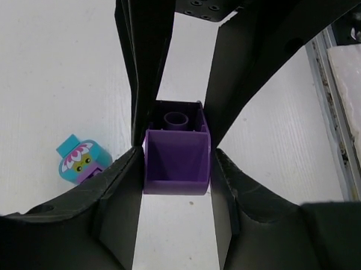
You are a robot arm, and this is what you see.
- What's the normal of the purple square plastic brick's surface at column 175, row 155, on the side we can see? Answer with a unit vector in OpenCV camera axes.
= (0.07, 0.22, -0.97)
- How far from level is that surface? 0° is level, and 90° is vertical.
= 29 deg
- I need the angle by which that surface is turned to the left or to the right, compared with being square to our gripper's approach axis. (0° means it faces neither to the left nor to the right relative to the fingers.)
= right by 7 deg
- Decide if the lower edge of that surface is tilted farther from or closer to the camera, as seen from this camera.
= farther
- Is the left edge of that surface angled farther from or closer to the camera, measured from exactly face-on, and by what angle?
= closer by 3 deg
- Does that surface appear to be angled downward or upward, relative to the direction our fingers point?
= up
